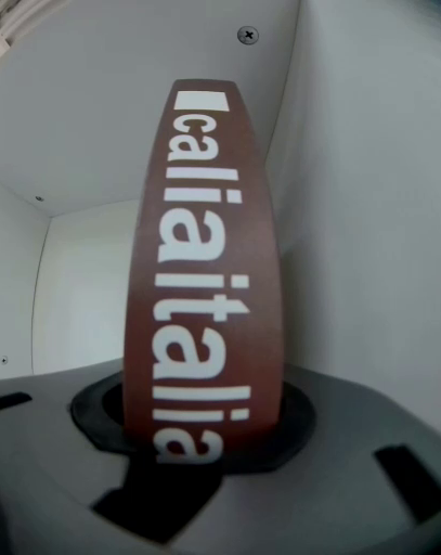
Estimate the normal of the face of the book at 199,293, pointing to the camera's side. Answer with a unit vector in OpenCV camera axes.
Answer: (0.17, -0.20, -0.96)
